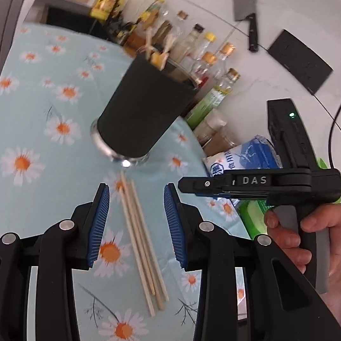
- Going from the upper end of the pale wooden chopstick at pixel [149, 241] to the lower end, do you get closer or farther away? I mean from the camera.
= Closer
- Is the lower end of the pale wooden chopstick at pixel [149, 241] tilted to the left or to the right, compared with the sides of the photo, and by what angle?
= 17 degrees right
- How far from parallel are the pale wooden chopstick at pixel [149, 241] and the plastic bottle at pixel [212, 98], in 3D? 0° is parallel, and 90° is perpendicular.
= 88 degrees
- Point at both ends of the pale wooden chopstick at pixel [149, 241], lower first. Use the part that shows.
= [167, 301] and [131, 180]
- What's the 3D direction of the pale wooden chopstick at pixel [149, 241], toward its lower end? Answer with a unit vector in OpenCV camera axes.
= (0.34, 0.83, -0.45)
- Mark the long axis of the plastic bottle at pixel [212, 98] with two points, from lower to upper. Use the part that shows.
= [188, 125] and [236, 71]
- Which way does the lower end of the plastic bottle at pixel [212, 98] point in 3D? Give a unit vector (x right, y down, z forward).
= (-0.63, 0.59, 0.51)
